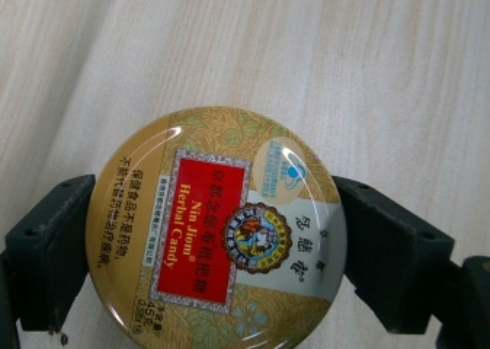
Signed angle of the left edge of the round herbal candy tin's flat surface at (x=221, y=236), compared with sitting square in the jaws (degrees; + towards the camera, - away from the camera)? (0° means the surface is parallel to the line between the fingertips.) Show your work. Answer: Normal (right, down, forward): [0.17, -0.19, -0.97]
Line between the fingertips: [0.98, 0.00, 0.20]
Result: -1
